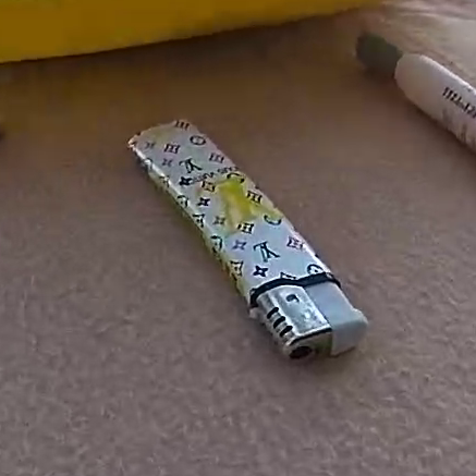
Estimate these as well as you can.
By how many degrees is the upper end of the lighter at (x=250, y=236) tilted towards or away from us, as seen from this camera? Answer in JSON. {"direction": "away", "degrees": 40}
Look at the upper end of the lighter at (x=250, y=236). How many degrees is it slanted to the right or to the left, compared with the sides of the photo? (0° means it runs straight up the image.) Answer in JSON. {"direction": "left", "degrees": 40}
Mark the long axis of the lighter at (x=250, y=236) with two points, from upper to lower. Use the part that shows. (x=146, y=125) and (x=339, y=358)
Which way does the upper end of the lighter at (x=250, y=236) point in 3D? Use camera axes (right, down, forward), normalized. [-0.48, -0.62, 0.62]
